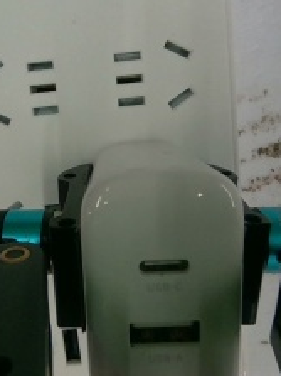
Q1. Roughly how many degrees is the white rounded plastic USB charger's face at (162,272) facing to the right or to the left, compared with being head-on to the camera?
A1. 5° right

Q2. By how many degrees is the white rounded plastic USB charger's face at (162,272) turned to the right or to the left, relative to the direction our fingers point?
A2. 4° left

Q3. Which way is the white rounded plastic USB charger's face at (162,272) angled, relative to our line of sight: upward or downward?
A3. Down

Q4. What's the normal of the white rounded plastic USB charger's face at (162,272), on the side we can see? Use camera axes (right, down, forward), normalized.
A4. x=0.04, y=0.21, z=-0.98

